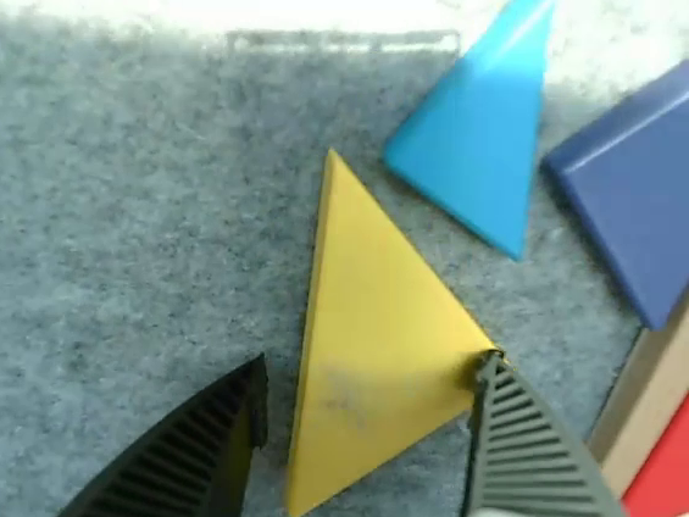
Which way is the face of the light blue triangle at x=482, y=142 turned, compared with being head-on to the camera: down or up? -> down
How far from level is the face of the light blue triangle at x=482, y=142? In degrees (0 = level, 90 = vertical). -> 2°
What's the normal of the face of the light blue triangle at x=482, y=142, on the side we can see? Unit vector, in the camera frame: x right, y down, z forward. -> x=0.07, y=0.50, z=-0.86
